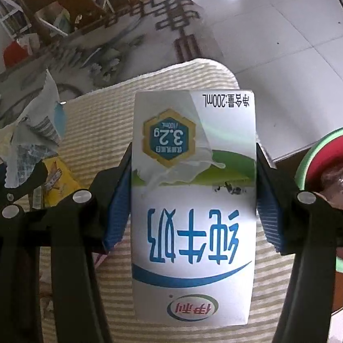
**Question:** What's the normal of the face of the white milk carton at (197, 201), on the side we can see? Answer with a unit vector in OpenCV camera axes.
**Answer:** x=-0.18, y=-0.05, z=-0.98

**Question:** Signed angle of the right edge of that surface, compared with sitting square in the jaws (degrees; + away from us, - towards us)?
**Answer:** -6

